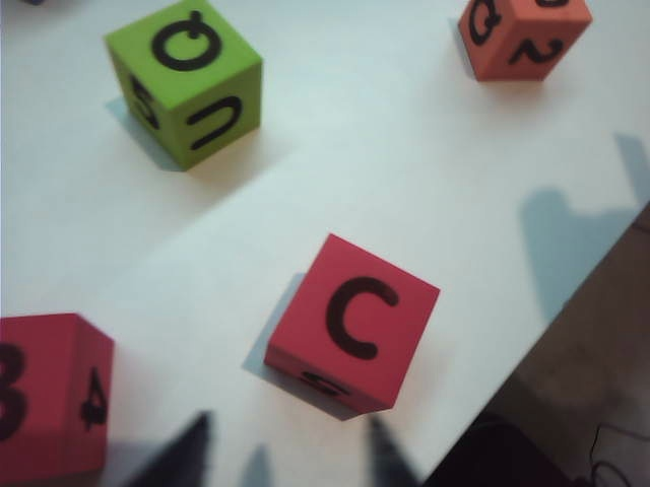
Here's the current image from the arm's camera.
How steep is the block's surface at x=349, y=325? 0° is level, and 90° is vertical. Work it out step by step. Normal (right, down, forward): x=0.15, y=-0.40, z=-0.91
Up: x=0.15, y=-0.39, z=-0.91
Result: 0°
